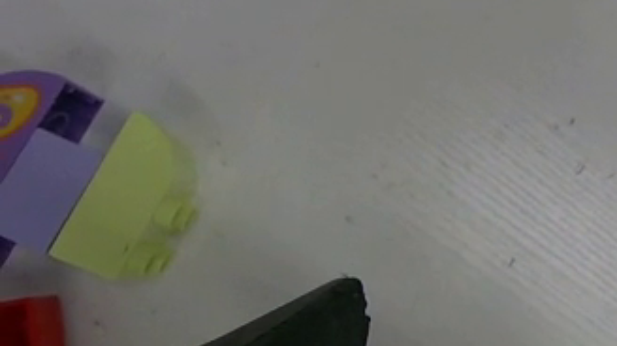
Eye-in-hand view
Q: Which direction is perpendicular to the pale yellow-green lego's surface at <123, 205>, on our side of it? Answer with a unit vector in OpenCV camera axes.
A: (-0.08, -0.12, -0.99)
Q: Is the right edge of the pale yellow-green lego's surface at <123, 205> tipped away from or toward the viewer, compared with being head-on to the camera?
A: toward
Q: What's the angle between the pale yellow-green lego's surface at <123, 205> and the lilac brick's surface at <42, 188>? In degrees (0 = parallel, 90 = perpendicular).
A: 1°
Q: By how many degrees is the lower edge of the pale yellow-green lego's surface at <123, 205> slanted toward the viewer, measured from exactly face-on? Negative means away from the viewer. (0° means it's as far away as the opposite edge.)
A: 5
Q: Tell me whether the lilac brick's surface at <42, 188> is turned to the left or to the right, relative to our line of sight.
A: left
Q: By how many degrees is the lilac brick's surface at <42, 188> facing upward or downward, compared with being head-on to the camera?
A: up by 6°
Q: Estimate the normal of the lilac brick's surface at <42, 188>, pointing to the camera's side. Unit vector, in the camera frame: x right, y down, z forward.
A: (-0.08, -0.11, -0.99)
